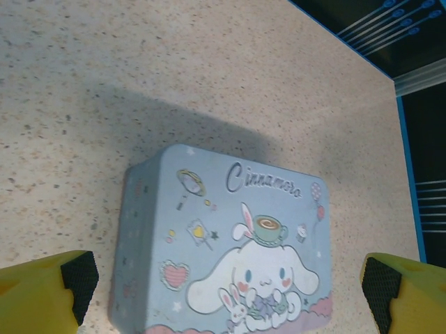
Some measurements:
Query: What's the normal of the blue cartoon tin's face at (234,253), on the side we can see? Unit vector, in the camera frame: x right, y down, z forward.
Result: x=0.60, y=-0.15, z=-0.78
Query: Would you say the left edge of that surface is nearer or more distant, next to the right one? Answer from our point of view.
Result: nearer
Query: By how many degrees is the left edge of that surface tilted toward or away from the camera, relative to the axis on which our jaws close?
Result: toward by 38°
